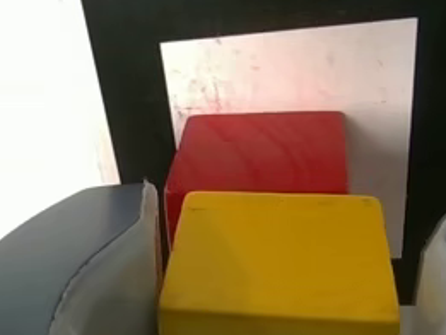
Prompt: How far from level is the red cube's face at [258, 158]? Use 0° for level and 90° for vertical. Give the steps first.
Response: Normal (right, down, forward): [-0.06, -0.85, -0.52]
Up: [-0.09, 0.49, -0.86]
Result: 88 degrees

